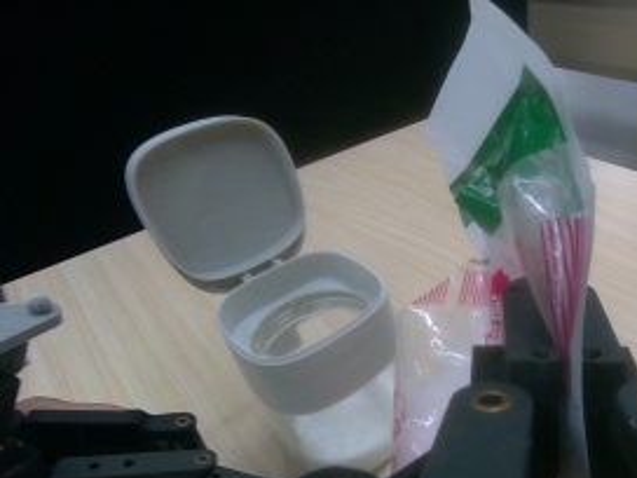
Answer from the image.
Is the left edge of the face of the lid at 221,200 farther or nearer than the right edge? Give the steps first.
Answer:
Normal (right, down, forward): (0.50, 0.28, -0.82)
Result: nearer
